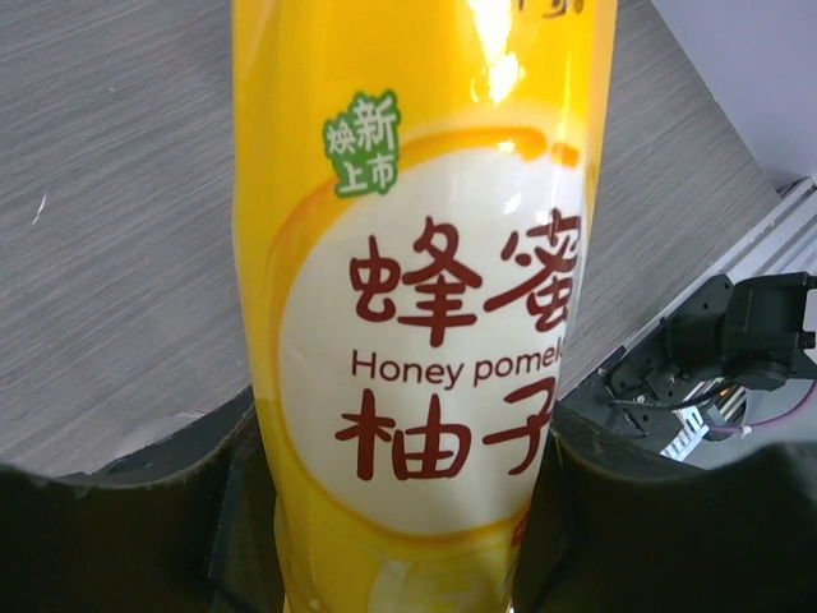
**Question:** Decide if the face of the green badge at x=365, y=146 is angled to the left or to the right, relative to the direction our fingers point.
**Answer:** to the left

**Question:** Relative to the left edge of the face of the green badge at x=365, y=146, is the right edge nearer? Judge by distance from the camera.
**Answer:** yes

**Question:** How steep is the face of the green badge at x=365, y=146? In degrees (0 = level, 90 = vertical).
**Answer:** 38°

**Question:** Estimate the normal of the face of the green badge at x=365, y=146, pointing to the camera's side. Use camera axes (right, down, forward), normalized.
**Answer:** [-0.21, 0.26, -0.94]

